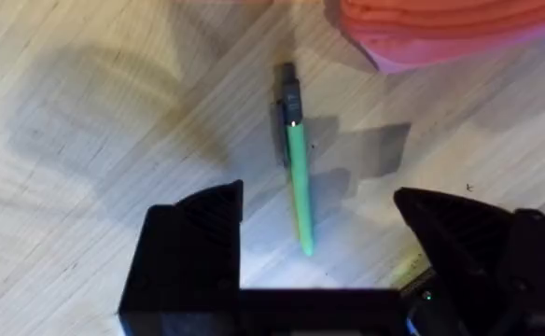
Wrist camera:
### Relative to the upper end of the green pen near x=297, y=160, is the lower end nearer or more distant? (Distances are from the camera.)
More distant

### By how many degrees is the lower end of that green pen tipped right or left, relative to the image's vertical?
Right by 6 deg

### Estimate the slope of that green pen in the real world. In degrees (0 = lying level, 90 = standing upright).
1 deg

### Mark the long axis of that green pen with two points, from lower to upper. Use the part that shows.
x=308, y=255 and x=286, y=63

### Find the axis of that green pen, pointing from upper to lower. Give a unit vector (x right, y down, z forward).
(0.14, 0.80, 0.58)

